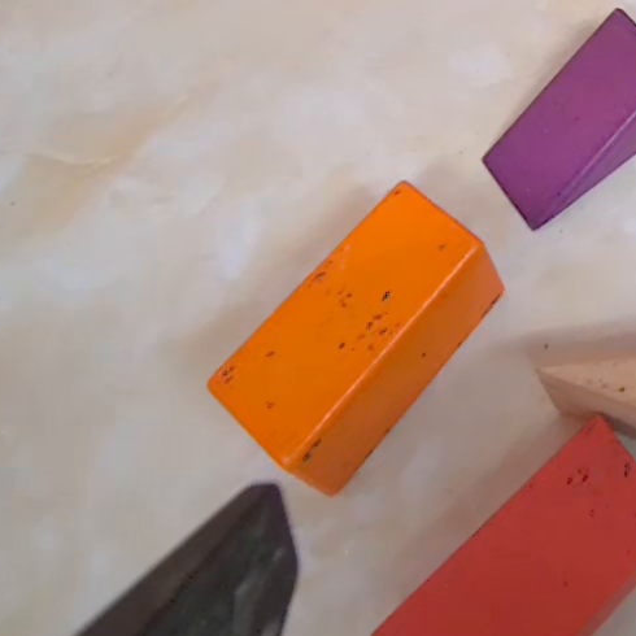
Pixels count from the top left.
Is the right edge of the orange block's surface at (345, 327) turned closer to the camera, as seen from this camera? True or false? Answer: true
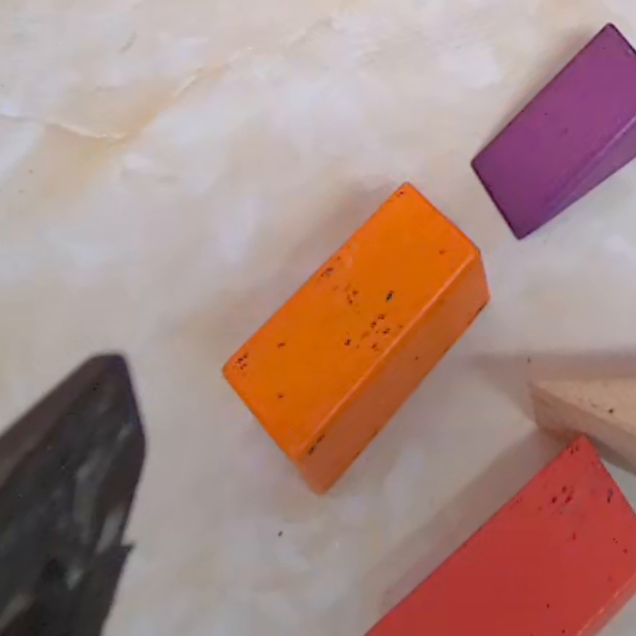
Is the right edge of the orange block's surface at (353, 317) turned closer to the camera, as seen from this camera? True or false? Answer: true
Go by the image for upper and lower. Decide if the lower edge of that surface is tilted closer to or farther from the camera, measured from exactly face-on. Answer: closer
